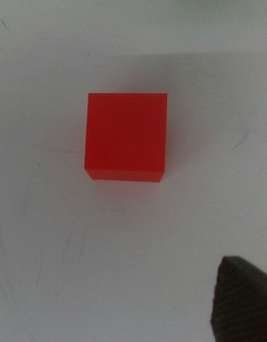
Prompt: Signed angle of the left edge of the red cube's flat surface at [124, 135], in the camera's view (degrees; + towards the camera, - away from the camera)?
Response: -2

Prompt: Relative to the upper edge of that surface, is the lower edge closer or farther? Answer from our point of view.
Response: closer

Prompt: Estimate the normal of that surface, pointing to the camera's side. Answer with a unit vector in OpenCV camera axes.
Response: (-0.02, -0.16, -0.99)

